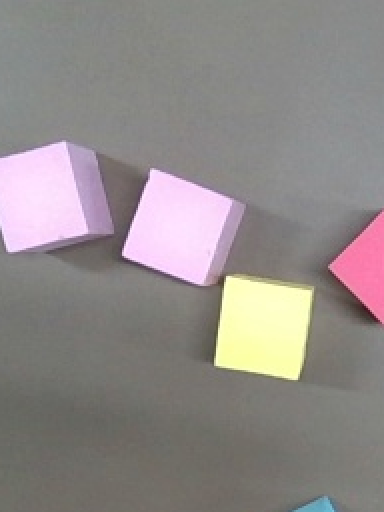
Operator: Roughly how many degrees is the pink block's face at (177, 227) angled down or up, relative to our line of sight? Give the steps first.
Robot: Normal (right, down, forward): (-0.23, 0.03, -0.97)
Result: 0°
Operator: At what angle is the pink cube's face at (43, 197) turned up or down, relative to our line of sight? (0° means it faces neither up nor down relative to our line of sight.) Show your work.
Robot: Normal (right, down, forward): (-0.23, 0.01, -0.97)
Result: up by 3°
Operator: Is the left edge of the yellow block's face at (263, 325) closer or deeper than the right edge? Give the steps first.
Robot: Normal (right, down, forward): (-0.23, 0.02, -0.97)
Result: deeper
